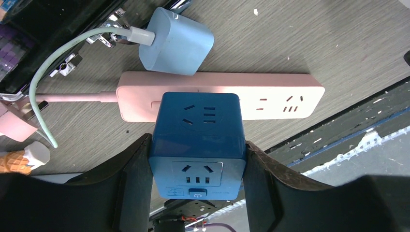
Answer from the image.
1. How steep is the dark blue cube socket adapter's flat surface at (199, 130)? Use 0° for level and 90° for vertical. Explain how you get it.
Normal (right, down, forward): (0.01, -0.69, -0.73)
Up: (0.13, 0.68, -0.72)
Result: 87 degrees
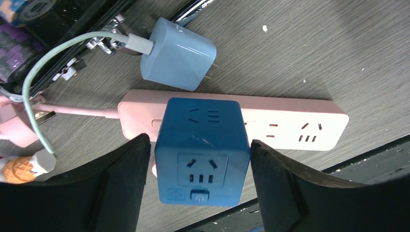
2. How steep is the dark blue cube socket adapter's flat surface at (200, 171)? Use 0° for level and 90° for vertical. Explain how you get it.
Normal (right, down, forward): (-0.02, 0.45, -0.90)
Up: (-0.02, 0.57, -0.82)
Result: 8 degrees
